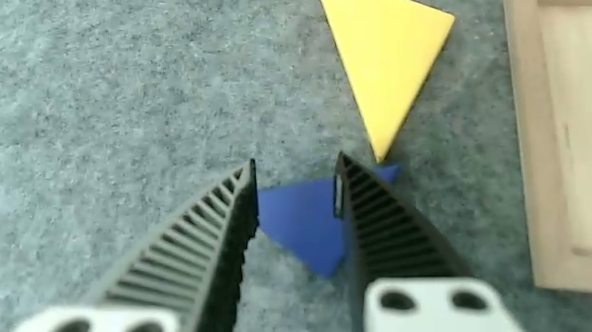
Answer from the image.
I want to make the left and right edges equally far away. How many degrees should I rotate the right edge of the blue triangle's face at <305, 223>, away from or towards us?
turn it away from us by 6°
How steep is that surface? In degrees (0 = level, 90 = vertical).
3°
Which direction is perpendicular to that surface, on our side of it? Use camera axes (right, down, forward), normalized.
x=-0.13, y=-0.15, z=-0.98
